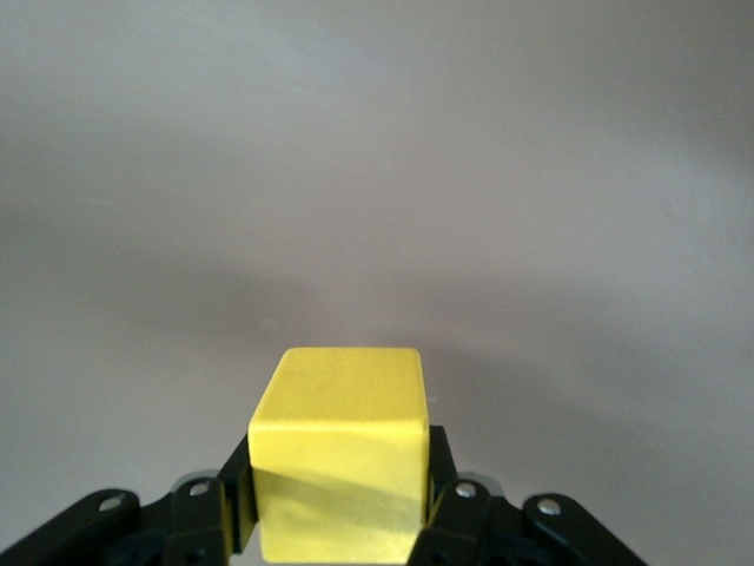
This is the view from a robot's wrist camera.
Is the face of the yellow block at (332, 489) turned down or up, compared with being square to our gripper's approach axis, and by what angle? 7° down
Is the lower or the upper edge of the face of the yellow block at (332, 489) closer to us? the upper edge
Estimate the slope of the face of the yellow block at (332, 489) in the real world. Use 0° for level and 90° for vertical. 3°
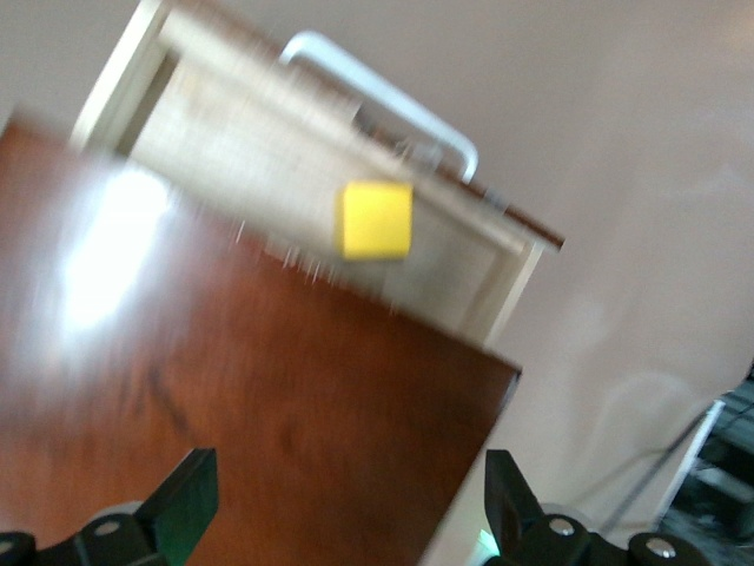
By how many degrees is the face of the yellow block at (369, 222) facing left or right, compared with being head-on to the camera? 14° right
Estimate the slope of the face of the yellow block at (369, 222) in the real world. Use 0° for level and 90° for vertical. 4°
